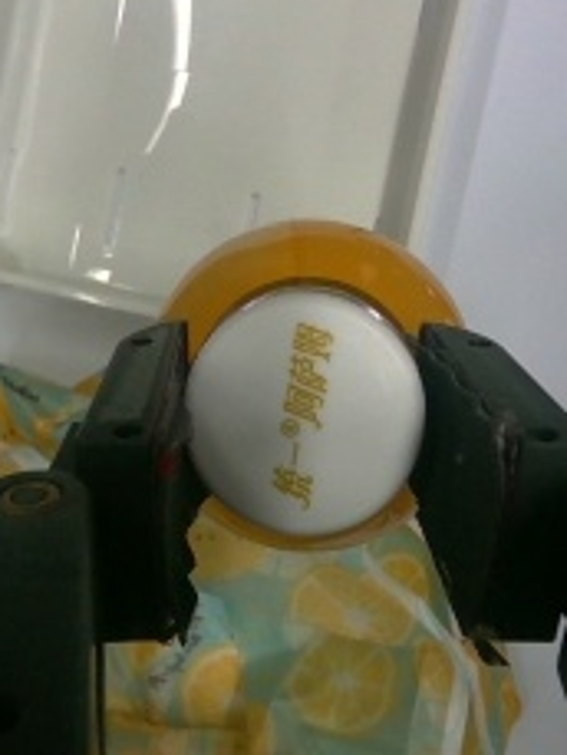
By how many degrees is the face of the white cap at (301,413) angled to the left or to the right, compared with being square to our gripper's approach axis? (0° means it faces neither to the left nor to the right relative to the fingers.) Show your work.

Normal (right, down, forward): [-0.07, 0.11, -0.99]
Fingers: [-0.06, -0.32, 0.94]
Result: left by 8 degrees

